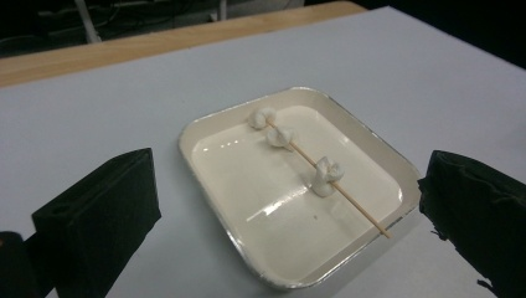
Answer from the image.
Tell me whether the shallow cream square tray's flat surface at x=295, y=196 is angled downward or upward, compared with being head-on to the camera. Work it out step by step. Normal (right, down, forward): [0.08, -0.66, -0.74]
Result: up
